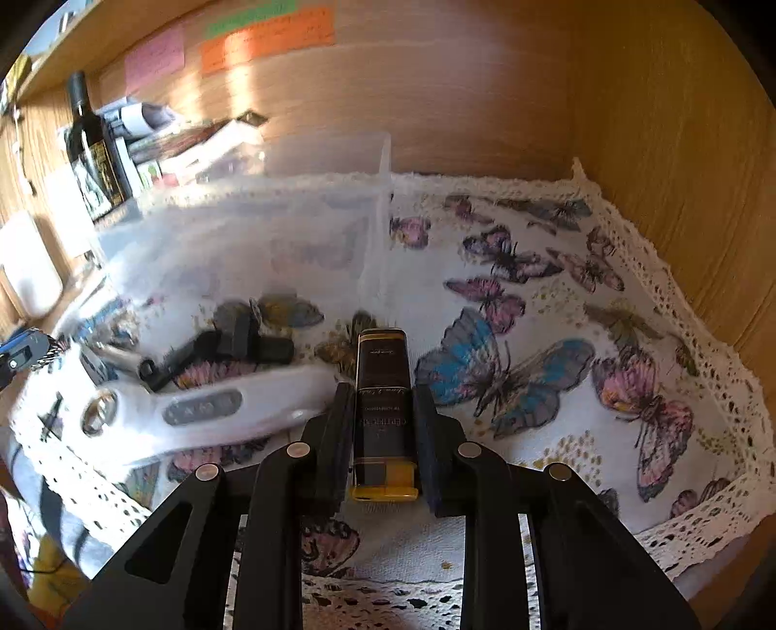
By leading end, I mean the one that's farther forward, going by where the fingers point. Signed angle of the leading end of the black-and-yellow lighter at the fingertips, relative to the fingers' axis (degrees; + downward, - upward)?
-33
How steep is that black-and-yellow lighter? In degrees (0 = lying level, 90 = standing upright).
1°
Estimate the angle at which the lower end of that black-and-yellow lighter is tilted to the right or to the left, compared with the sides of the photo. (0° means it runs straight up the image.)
2° right
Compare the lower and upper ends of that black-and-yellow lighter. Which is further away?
upper
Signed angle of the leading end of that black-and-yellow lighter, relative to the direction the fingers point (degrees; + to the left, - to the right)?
2
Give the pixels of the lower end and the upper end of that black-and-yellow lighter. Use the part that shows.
(387,502) and (380,328)
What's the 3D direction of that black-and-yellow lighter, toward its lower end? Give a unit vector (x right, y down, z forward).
(0.05, 0.72, -0.69)
